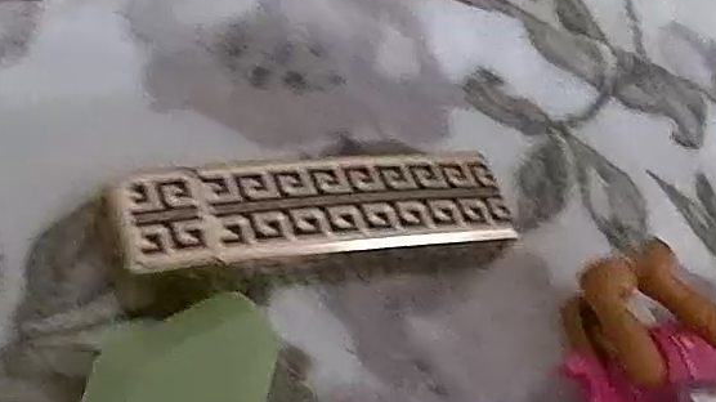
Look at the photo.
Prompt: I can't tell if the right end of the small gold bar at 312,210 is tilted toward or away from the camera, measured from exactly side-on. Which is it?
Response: away from the camera

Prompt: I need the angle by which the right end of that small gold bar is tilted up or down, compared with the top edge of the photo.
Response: up by 4°

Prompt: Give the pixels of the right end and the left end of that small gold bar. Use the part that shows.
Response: 514,201 and 110,230

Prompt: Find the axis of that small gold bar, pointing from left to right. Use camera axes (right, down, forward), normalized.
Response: [0.89, -0.07, 0.45]

